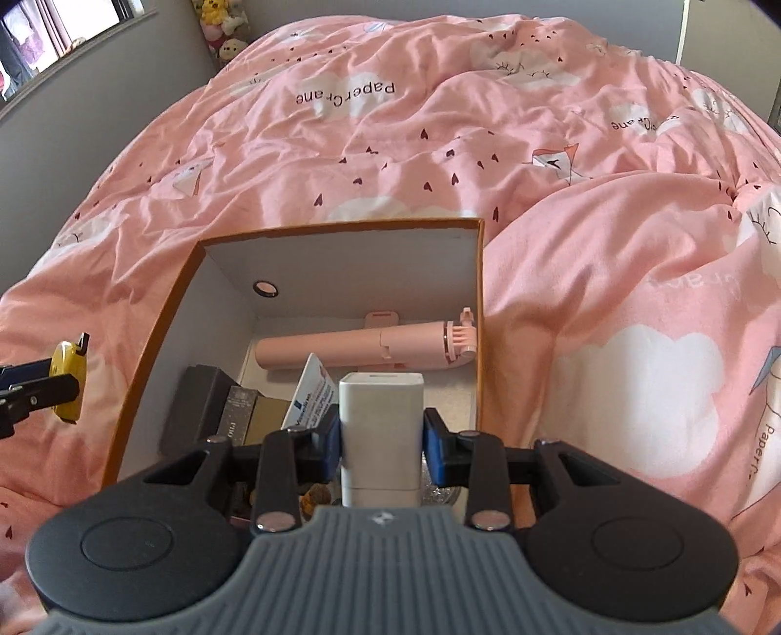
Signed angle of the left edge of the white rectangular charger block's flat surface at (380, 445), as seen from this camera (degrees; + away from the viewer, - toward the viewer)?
3
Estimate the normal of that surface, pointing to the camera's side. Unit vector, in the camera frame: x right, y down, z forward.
x=-0.02, y=-0.06, z=-1.00
